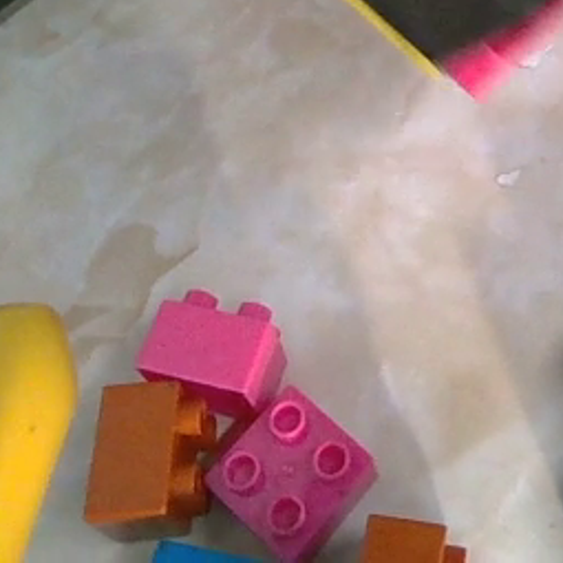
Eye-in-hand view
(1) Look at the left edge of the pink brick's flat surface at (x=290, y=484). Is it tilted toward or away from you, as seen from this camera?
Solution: away from me
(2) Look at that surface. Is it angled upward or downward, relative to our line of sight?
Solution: upward
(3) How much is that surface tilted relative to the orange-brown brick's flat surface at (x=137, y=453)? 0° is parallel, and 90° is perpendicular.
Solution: 2°
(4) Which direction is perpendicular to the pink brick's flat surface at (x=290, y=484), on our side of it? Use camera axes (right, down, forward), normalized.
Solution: x=-0.16, y=-0.40, z=-0.90
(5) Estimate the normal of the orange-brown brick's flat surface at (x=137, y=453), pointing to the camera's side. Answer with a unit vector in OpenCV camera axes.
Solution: x=-0.15, y=-0.37, z=-0.92
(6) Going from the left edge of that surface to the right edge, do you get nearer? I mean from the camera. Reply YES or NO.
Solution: YES
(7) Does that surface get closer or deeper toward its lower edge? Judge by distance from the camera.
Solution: closer
